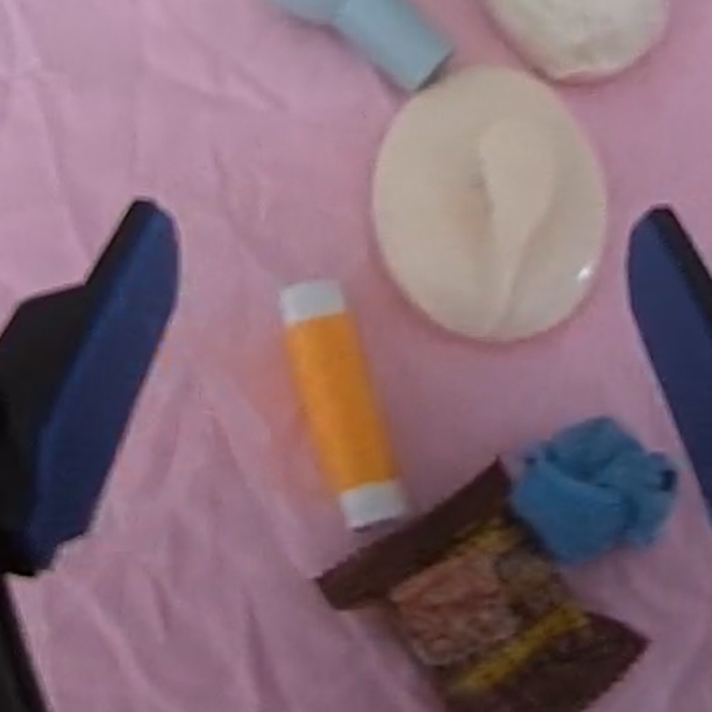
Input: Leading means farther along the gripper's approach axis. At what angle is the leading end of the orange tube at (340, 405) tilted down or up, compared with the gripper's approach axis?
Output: up by 39 degrees
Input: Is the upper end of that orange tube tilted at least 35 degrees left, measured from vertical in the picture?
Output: nope
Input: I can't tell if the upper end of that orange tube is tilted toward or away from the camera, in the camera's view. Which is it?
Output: away
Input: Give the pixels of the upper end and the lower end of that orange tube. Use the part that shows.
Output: (304, 281) and (378, 527)
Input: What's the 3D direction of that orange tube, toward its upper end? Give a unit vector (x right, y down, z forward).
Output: (-0.27, -0.94, 0.22)
